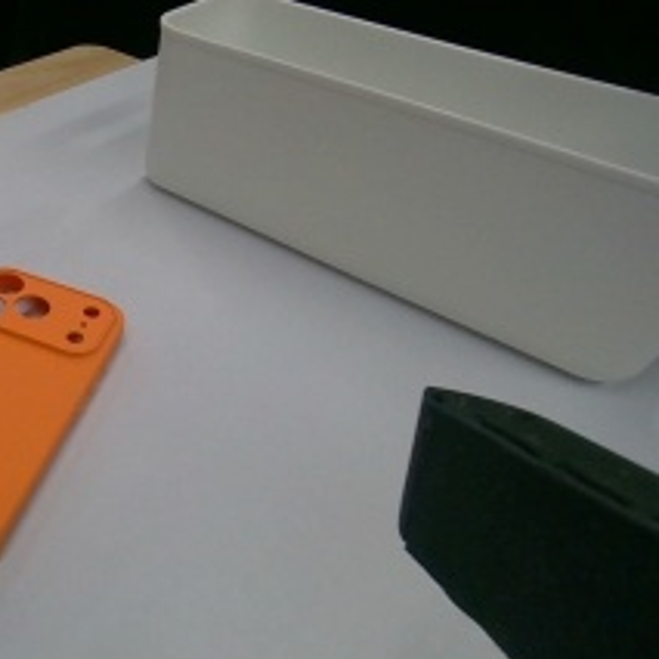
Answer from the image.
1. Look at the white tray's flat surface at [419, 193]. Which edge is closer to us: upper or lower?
The upper edge.
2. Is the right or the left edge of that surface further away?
The left edge.
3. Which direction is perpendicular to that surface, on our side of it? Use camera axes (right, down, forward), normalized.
[-0.41, 0.48, -0.77]
